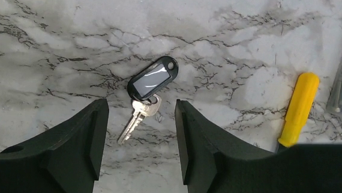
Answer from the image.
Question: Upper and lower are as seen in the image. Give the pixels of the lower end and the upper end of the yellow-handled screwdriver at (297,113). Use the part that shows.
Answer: (283,153) and (312,72)

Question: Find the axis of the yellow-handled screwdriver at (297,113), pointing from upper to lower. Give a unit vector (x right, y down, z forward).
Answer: [-0.28, 0.95, 0.17]

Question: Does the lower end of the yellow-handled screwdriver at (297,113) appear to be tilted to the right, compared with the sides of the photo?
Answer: No

